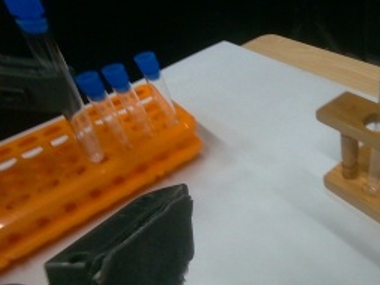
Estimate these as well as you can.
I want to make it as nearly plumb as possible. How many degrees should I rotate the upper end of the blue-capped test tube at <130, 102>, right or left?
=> 0°
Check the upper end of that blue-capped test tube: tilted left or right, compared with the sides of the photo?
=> left
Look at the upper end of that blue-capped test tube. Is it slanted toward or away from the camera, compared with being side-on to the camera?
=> toward the camera
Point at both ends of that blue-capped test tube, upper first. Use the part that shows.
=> <109, 65> and <150, 136>
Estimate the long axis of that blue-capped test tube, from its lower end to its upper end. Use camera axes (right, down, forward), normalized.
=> [-0.30, -0.70, -0.65]
